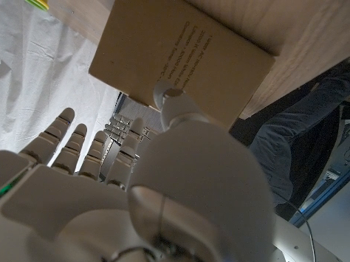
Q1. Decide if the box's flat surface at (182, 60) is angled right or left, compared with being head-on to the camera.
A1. right

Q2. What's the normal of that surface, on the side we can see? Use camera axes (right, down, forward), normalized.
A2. [0.29, 0.25, -0.93]

